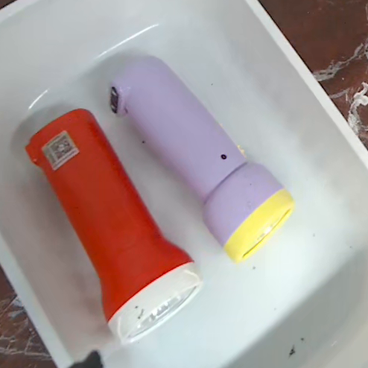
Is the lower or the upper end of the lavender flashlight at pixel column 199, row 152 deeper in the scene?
Upper.

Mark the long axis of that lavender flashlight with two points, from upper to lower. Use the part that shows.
column 126, row 65 and column 270, row 235

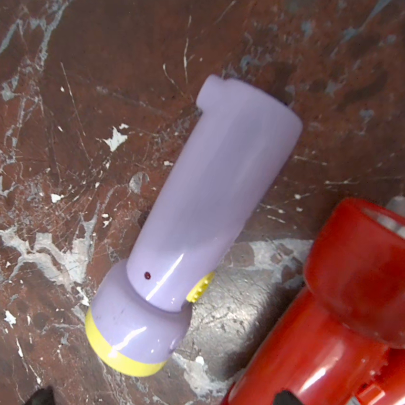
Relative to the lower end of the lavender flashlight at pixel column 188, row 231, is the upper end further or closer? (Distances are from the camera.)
Closer.

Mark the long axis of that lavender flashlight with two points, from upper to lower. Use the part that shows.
column 266, row 93 and column 112, row 367

